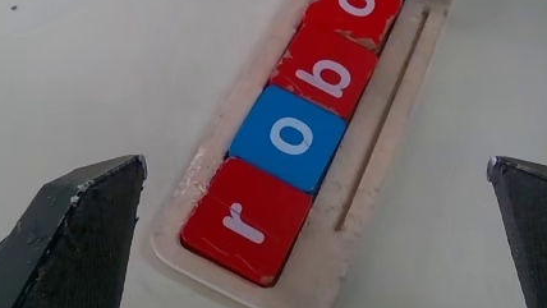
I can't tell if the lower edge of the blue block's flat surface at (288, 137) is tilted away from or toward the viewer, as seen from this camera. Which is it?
toward
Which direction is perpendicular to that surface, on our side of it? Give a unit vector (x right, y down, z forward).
[0.12, -0.42, -0.90]
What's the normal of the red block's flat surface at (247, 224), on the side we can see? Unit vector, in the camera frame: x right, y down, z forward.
[0.11, -0.39, -0.91]
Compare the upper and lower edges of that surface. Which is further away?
upper
